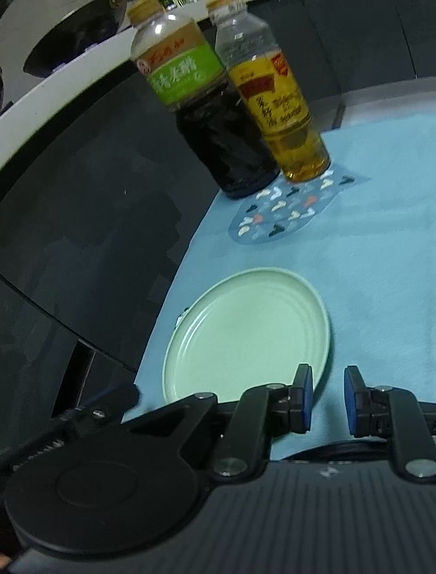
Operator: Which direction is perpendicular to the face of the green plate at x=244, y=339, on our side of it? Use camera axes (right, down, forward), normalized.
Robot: x=-0.58, y=-0.51, z=-0.63
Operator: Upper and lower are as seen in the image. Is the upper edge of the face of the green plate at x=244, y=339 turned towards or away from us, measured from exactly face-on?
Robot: away
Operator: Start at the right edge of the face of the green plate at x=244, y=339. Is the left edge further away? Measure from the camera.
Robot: yes
